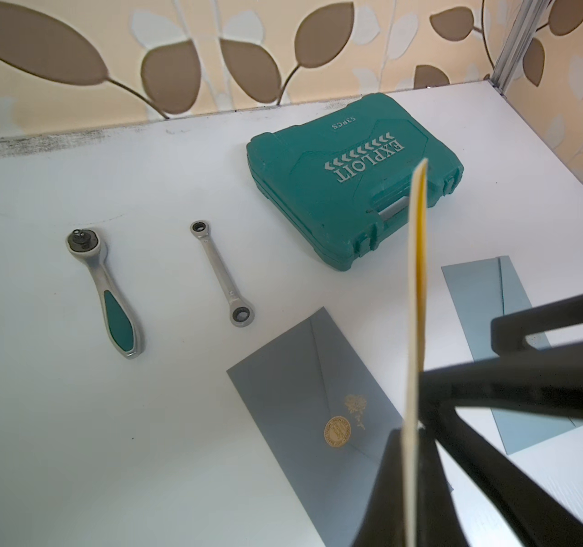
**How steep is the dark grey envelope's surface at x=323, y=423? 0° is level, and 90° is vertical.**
1 degree

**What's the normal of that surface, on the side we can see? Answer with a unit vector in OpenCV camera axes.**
(-0.11, -0.49, -0.86)

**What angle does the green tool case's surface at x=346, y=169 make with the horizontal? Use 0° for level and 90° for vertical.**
1 degree

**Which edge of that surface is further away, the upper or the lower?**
upper

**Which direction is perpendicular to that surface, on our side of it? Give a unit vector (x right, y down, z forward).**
(-0.10, -0.48, -0.87)

